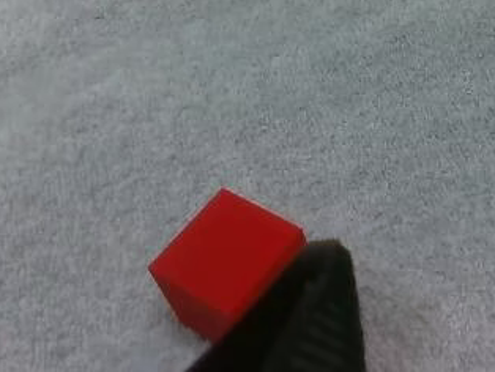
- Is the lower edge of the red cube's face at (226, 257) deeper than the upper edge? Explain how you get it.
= Normal (right, down, forward): (-0.29, -0.59, -0.75)
Result: No
